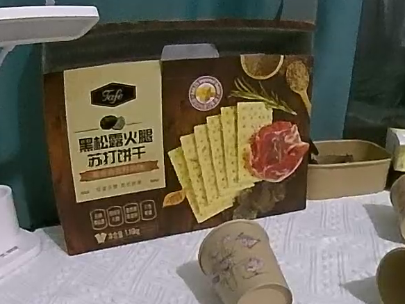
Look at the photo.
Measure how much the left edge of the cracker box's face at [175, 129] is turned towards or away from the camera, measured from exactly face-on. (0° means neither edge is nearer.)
13° towards the camera.

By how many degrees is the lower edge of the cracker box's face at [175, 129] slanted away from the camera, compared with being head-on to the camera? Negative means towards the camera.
12

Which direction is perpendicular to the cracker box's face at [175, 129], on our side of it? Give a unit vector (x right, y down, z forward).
(0.28, 0.24, -0.93)

